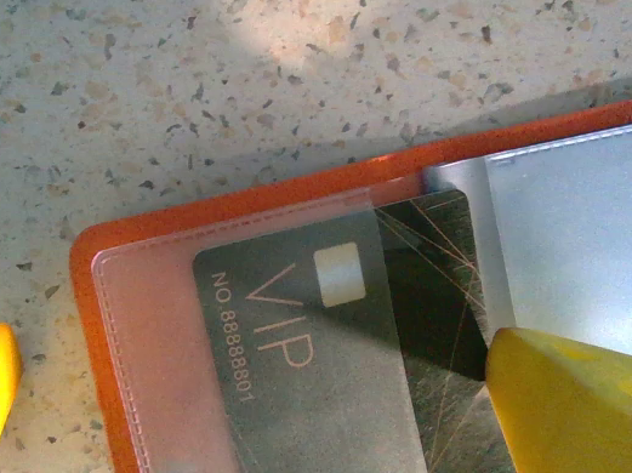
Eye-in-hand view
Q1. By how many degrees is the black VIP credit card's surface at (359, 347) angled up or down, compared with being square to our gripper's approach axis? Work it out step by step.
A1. Normal (right, down, forward): (0.14, 0.20, -0.97)
Fingers: (-0.11, -0.55, 0.83)
Result: up by 22°

